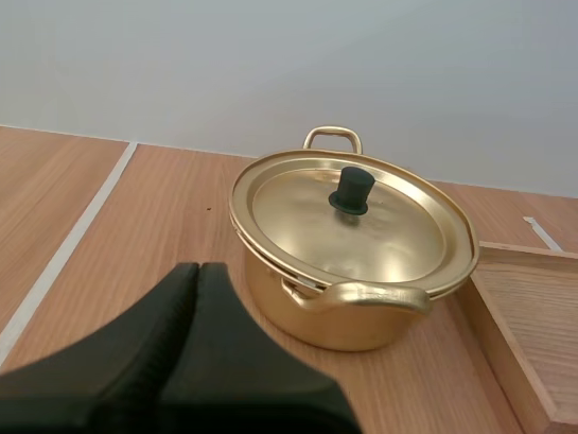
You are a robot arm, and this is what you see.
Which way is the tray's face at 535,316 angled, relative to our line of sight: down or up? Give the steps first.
Normal (right, down, forward): (0.16, -0.81, -0.57)
Result: Up
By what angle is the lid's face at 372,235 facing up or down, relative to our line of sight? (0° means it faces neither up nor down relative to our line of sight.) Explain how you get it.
Normal (right, down, forward): (0.19, -0.81, -0.56)
Result: 56 degrees up
